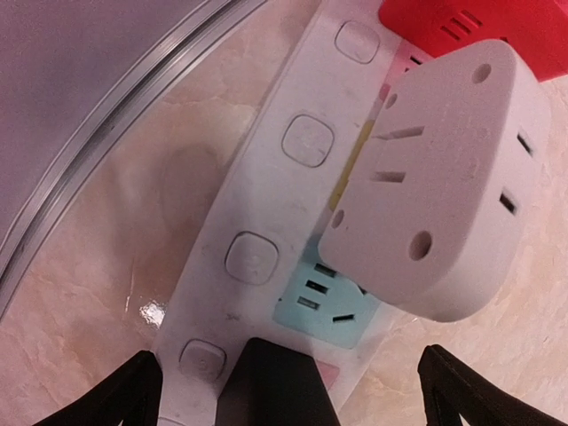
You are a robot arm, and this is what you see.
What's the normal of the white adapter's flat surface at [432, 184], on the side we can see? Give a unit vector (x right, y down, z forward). (-0.86, -0.42, -0.28)
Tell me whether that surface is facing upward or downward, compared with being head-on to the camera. up
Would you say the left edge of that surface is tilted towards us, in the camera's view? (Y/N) N
